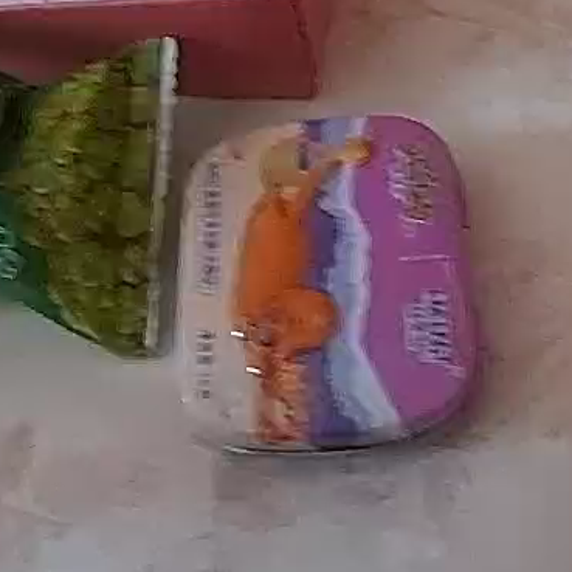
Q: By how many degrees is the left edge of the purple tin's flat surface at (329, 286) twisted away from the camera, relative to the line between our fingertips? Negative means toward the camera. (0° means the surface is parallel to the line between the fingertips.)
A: 10
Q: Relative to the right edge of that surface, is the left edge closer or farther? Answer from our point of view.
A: farther
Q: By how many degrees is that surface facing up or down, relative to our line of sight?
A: 26° up
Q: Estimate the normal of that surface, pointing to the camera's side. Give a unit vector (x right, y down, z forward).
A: x=-0.19, y=-0.44, z=-0.88
